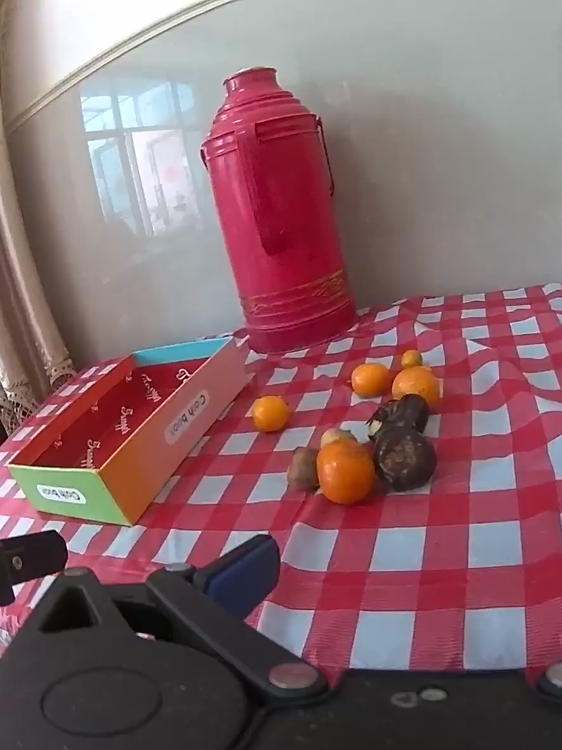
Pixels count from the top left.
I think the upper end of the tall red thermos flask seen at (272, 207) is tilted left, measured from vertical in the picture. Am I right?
yes
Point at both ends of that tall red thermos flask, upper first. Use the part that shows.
(249, 69) and (303, 347)
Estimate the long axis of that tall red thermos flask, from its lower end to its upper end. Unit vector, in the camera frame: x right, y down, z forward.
[-0.27, -0.89, -0.37]
